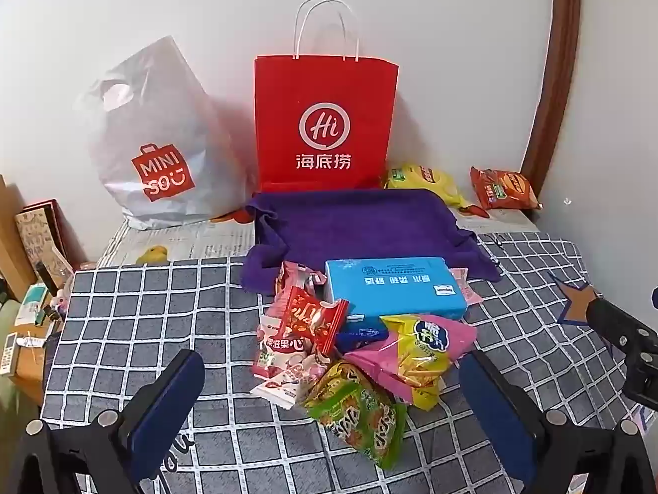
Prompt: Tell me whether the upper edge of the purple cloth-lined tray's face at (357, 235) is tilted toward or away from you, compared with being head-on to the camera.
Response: Away.

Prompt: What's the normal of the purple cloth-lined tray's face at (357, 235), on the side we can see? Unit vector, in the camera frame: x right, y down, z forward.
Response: [0.05, -0.79, -0.61]

